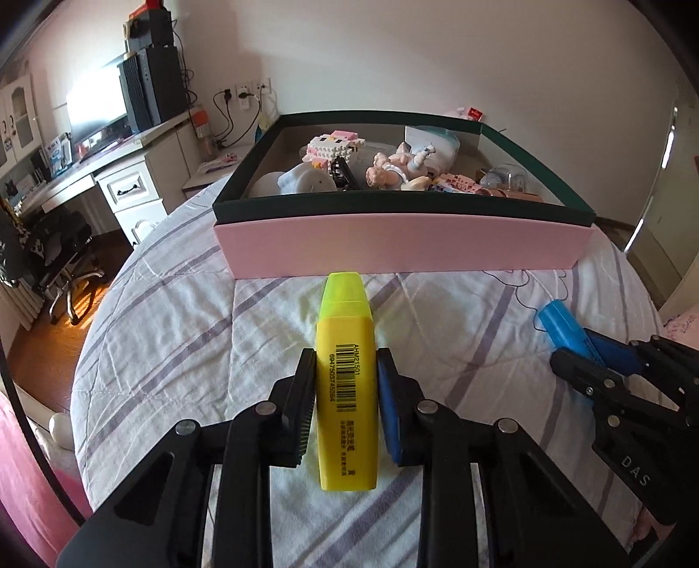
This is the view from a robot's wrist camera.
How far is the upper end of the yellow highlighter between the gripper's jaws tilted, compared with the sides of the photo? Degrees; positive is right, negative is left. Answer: -1
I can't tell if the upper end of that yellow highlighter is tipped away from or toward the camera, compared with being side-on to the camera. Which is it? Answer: away
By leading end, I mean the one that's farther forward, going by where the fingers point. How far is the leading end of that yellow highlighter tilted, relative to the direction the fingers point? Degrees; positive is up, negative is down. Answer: 42
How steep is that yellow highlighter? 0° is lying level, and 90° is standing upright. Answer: 9 degrees
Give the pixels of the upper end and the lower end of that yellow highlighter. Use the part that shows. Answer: (345, 272) and (347, 490)
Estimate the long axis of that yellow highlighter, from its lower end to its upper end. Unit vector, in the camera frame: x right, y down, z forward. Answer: [-0.02, -0.84, 0.55]
